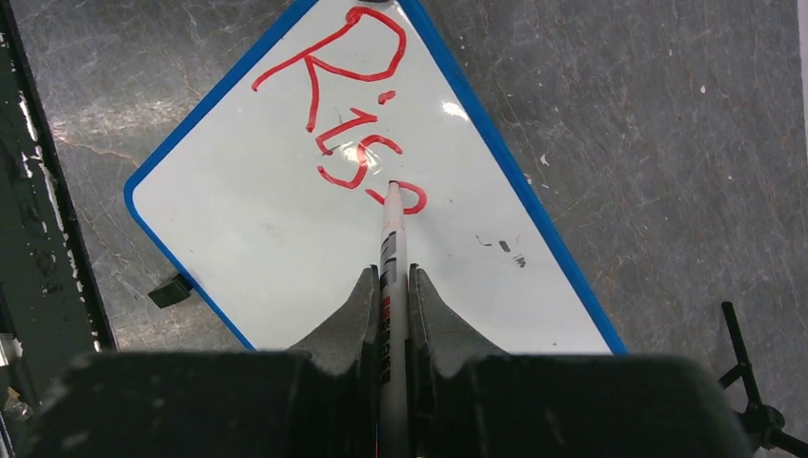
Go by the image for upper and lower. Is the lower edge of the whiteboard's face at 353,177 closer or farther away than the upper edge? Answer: Farther away.
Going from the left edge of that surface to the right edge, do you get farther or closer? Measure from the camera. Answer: Closer.
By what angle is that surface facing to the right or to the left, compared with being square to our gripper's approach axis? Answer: 19 deg left.
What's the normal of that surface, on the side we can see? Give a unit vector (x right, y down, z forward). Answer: x=-0.30, y=0.46, z=-0.84
